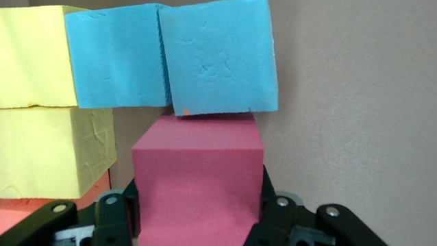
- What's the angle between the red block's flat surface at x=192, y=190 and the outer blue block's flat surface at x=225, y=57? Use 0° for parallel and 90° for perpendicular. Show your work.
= Normal (right, down, forward): (-0.04, 0.32, -0.95)
Other normal: (-0.21, 0.31, -0.93)
Result: 10 deg.
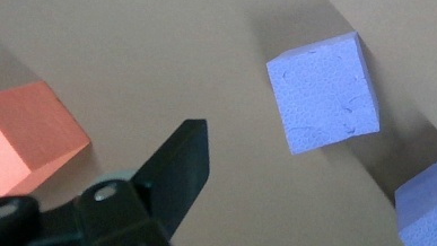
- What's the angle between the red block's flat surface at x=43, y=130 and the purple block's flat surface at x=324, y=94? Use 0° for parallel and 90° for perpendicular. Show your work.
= Normal (right, down, forward): (0.71, -0.55, -0.44)
Other normal: (-0.32, 0.26, -0.91)
Result: 89 deg.
